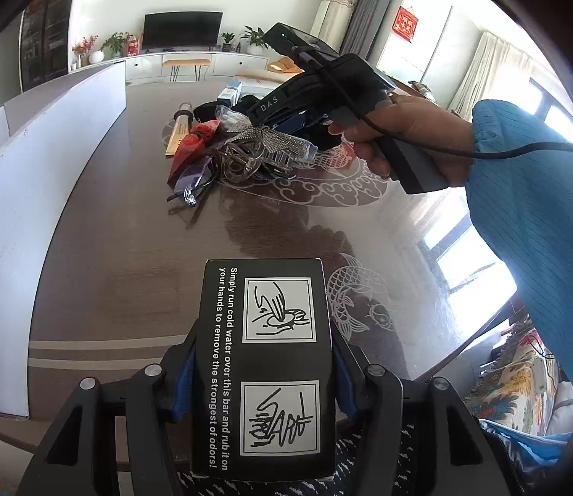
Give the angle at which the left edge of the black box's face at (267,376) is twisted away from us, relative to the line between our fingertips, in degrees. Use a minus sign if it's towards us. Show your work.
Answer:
Normal (right, down, forward): x=0.07, y=-0.59, z=-0.81
Line between the fingertips: x=0.99, y=0.01, z=0.12
Result: 2
